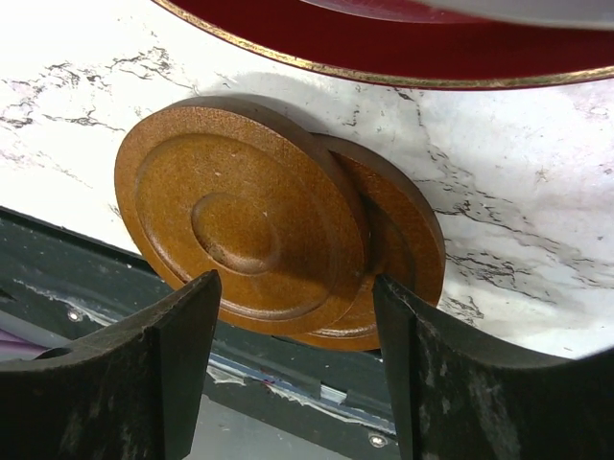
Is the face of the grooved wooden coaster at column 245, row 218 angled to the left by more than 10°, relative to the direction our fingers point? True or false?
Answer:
True.
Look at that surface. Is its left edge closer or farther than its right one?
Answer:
Farther.
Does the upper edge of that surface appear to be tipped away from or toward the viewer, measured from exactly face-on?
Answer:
Toward.
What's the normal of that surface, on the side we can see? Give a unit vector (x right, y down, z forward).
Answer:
(-0.35, 0.56, -0.75)
